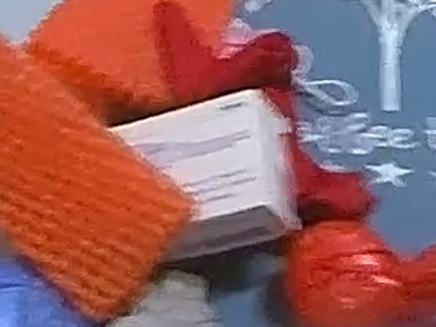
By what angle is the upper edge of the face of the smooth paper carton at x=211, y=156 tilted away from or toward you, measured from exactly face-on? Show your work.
Normal (right, down, forward): [-0.40, -0.42, -0.81]
Result: 28 degrees away from me
